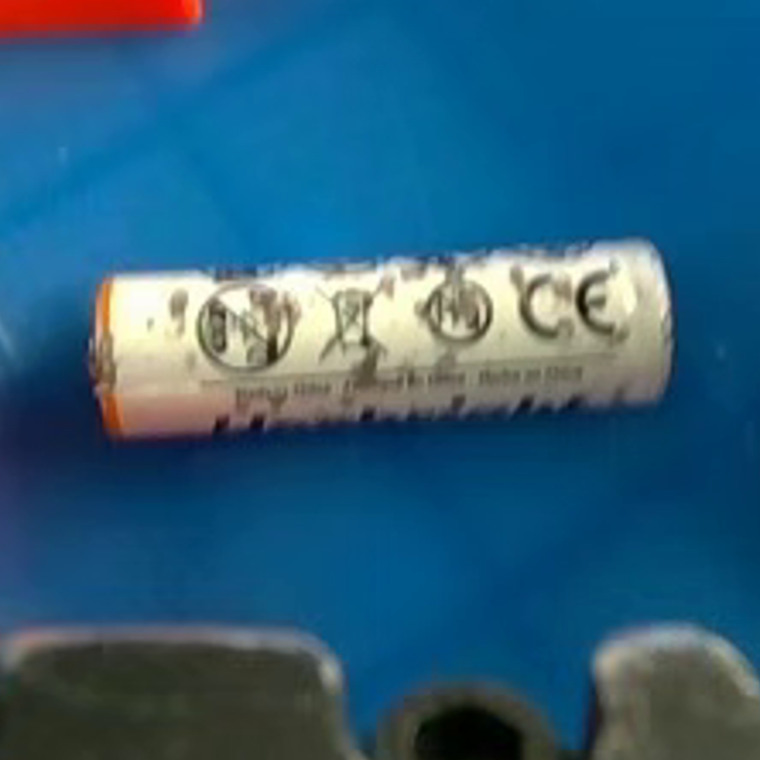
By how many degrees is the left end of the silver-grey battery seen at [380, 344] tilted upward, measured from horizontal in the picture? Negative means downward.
-5

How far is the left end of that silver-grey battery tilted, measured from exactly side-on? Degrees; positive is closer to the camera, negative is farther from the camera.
8

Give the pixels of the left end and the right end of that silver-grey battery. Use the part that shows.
[93, 371] and [672, 316]

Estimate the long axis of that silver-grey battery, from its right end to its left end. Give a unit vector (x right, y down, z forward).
(-0.99, 0.10, -0.12)

